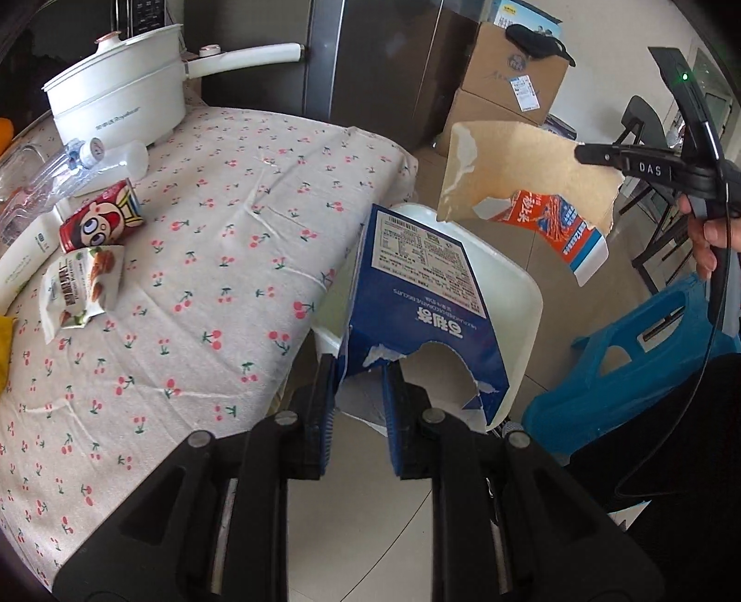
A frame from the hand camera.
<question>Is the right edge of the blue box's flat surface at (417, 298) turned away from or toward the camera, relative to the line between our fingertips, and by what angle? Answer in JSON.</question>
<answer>{"direction": "away", "degrees": 17}</answer>
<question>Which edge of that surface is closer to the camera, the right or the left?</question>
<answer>Left</answer>
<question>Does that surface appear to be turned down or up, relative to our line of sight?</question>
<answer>Up</answer>
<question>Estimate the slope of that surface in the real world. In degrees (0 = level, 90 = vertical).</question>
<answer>15°</answer>
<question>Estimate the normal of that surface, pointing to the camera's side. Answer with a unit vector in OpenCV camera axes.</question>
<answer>(0.34, -0.63, -0.70)</answer>
